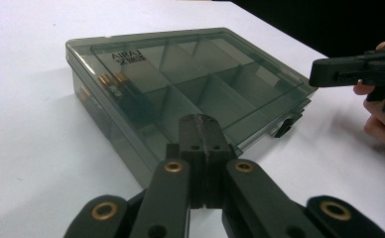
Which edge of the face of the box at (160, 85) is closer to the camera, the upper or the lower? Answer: The lower edge
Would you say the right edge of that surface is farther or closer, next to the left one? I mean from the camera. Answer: Farther
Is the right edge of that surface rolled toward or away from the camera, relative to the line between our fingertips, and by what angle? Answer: Away from the camera by 16°
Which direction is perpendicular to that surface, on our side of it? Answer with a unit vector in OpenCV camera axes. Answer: [0.33, -0.71, -0.63]
